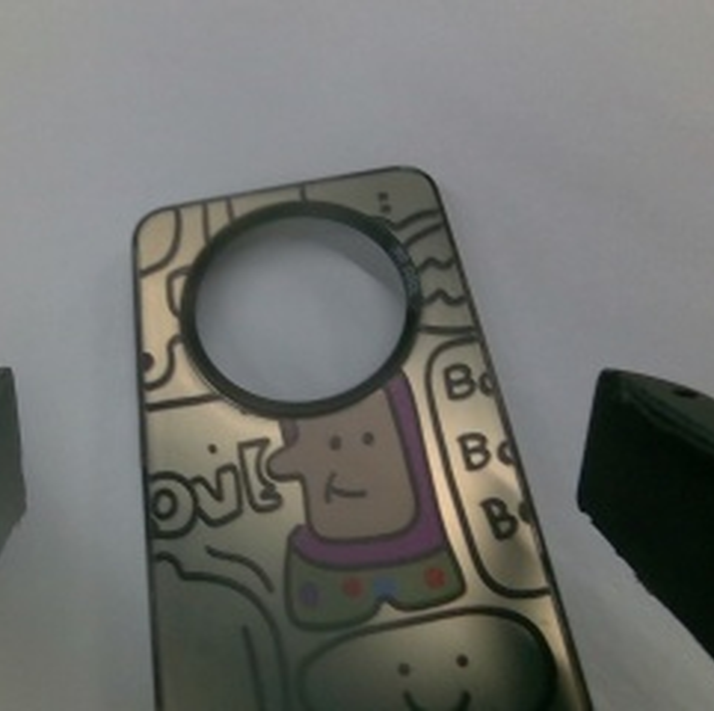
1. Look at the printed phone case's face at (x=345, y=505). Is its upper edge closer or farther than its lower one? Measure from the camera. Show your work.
Normal (right, down, forward): x=0.01, y=-0.38, z=-0.92
Result: farther
